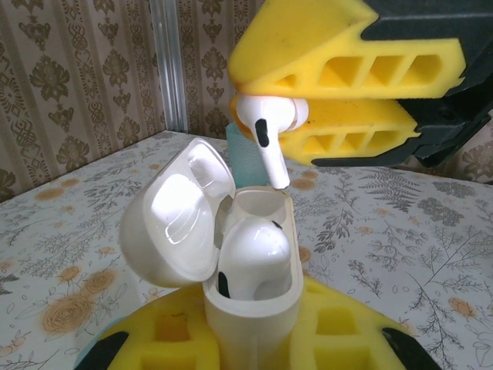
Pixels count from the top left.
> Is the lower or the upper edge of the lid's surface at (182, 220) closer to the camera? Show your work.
Normal (right, down, forward): [0.78, -0.55, -0.28]
Result: The lower edge.
